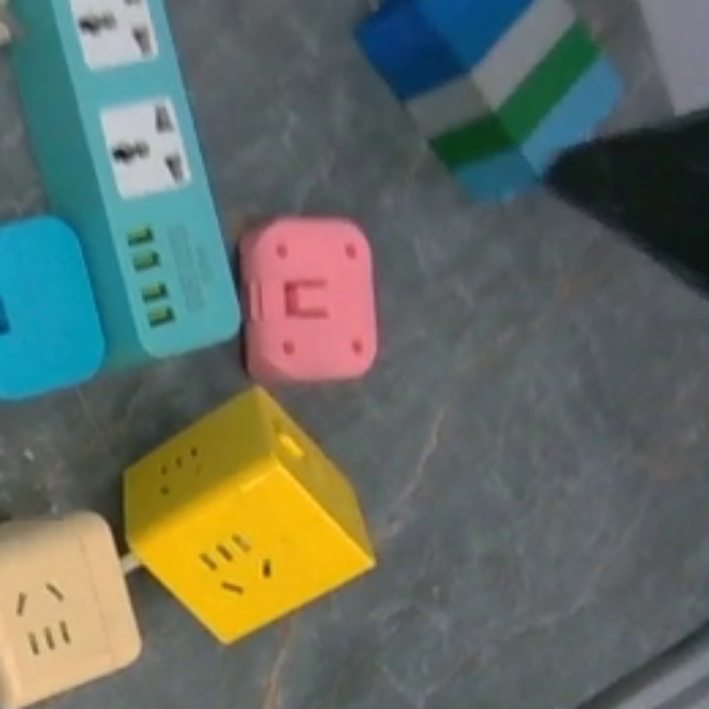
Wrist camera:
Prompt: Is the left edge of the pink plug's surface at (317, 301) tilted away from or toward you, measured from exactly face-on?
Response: toward me

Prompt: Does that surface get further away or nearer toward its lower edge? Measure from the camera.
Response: nearer

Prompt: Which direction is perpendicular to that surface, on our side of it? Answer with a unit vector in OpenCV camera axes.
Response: x=0.69, y=-0.16, z=-0.70

